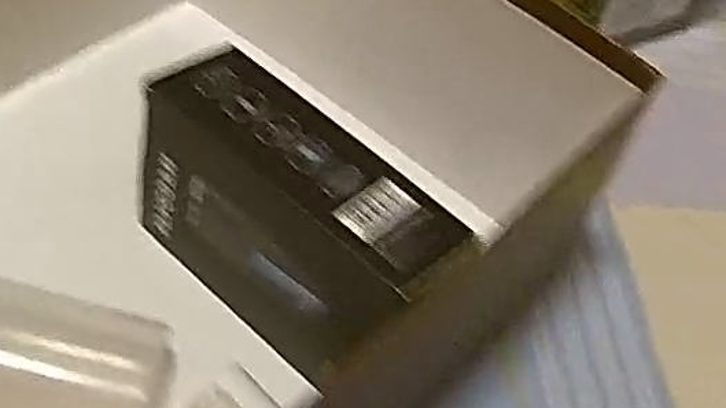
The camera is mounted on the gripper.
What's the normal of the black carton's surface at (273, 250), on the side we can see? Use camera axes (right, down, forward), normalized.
[-0.63, 0.44, -0.64]

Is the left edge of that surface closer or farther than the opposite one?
farther

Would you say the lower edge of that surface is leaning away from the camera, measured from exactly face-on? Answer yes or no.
yes

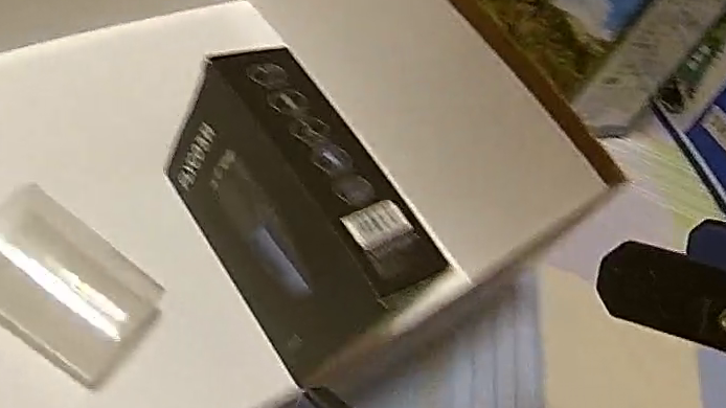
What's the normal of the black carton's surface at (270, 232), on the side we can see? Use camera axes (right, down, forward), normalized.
[-0.67, 0.26, -0.69]

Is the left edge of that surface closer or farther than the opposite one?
farther

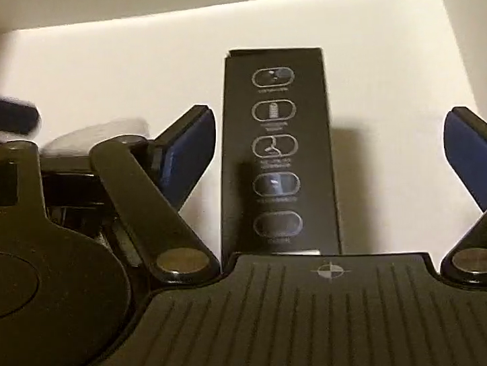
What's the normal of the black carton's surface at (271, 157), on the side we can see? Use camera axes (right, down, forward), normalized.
[-0.22, -0.36, -0.91]

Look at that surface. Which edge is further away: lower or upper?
upper

